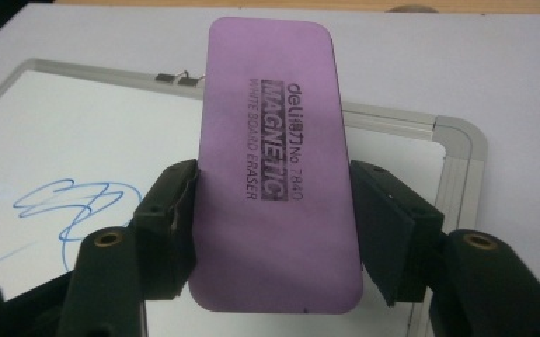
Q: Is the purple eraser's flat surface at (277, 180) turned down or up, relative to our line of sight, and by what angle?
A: up by 17°
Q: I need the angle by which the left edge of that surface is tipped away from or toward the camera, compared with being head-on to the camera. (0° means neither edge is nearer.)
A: toward the camera by 7°
